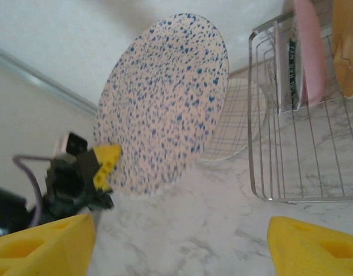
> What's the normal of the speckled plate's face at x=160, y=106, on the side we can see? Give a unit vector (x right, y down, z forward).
(-0.67, -0.23, -0.71)
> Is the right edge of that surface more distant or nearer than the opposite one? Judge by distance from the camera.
nearer
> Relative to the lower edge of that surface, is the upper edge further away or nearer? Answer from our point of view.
further away
